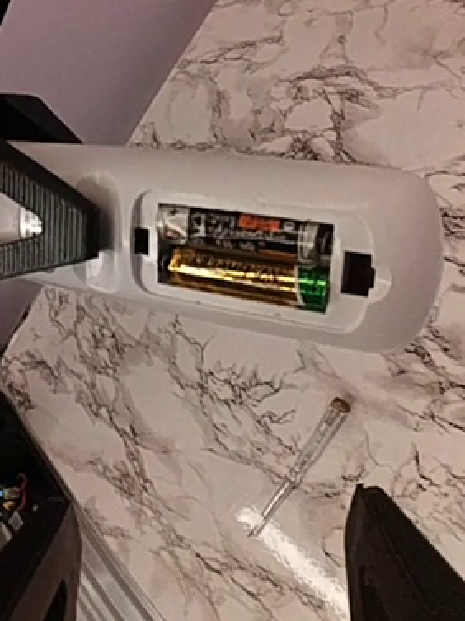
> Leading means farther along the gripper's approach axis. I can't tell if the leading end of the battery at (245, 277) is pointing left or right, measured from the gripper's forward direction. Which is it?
Left
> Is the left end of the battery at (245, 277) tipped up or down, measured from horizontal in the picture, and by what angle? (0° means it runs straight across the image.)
Up by 11 deg
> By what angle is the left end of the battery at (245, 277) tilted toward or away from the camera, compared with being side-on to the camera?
Away by 19 deg
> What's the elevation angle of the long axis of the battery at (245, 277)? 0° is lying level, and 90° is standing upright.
21 deg
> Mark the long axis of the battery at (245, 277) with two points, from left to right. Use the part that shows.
(161, 262) and (329, 293)
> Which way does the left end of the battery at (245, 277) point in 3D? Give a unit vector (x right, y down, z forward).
x=-0.92, y=-0.20, z=0.33
